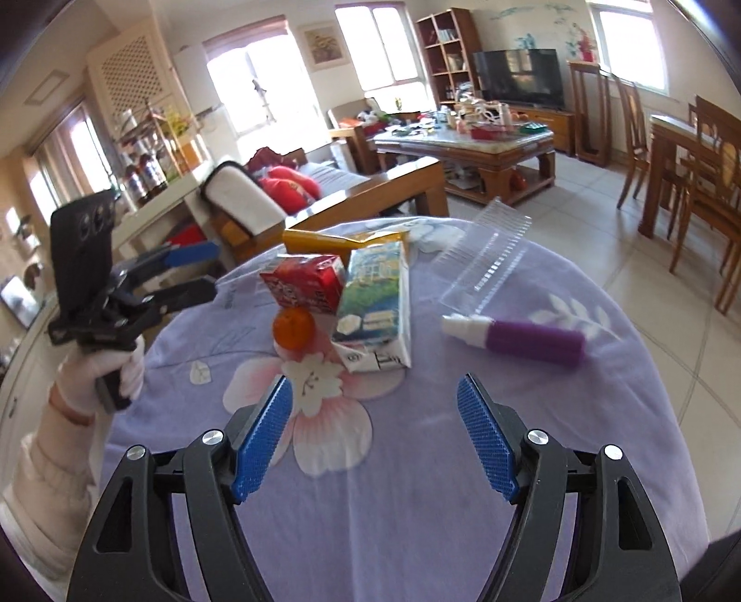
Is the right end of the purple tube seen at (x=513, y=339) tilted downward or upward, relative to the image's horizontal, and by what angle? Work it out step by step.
Ends: right (x=583, y=354); left (x=442, y=323)
Result: down by 12°
